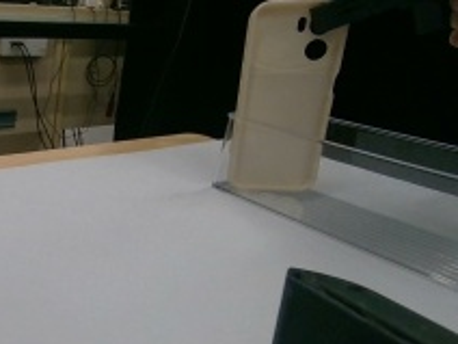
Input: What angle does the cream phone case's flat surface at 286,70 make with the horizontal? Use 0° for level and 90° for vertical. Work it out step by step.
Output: Normal (right, down, forward): (0.16, 0.18, -0.97)
Up: (0.23, -0.93, -0.27)
Result: 82 deg
